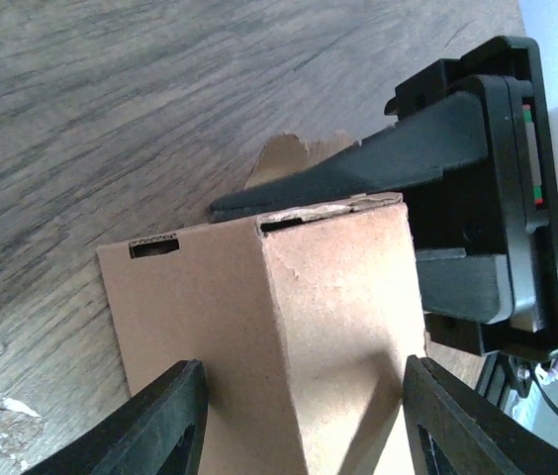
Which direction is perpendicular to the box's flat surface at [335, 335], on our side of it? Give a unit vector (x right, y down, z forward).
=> (0.56, -0.06, -0.83)
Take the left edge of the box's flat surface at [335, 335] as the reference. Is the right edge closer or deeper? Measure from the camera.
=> Deeper.
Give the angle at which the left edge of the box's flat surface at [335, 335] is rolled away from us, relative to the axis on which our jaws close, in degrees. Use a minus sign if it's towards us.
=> -38
